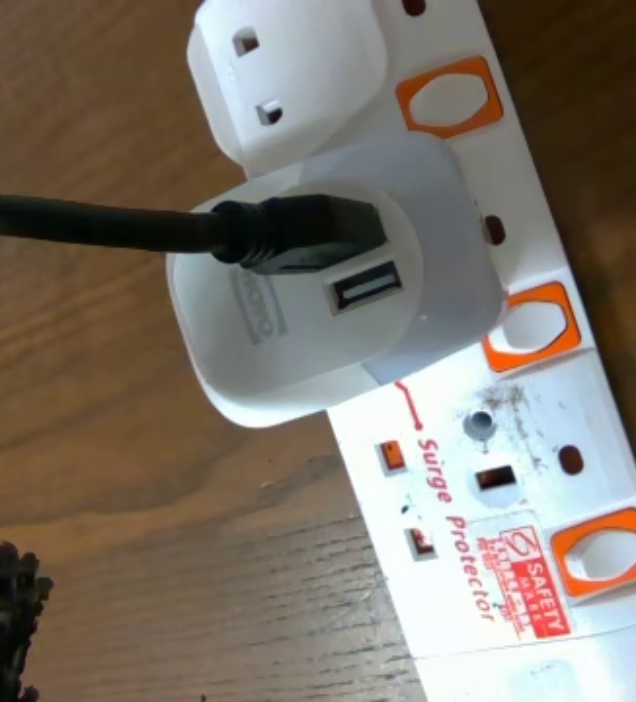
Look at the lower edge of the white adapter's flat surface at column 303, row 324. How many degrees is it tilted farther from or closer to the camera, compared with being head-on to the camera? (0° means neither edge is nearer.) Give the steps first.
Normal (right, down, forward): (-0.32, 0.14, -0.94)
Result: 6 degrees farther from the camera
